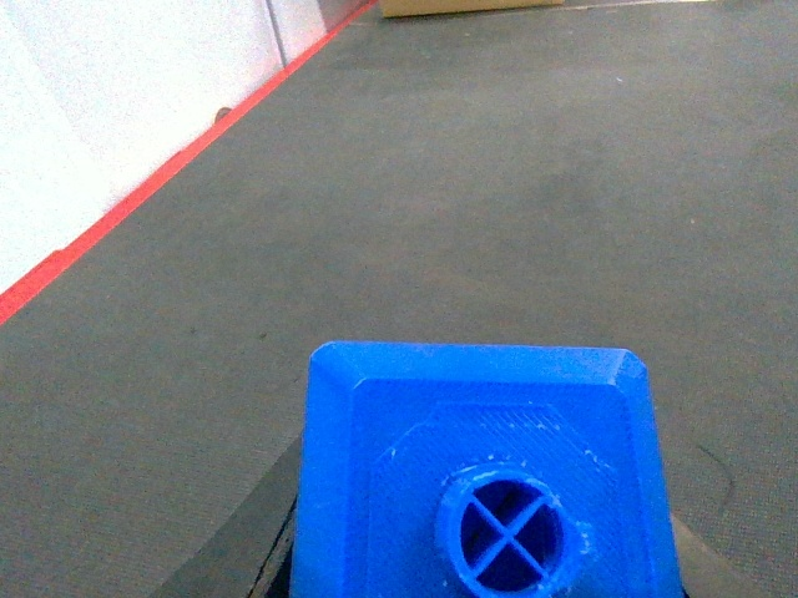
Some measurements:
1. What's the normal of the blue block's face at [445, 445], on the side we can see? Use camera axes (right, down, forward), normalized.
x=0.02, y=-0.24, z=-0.97
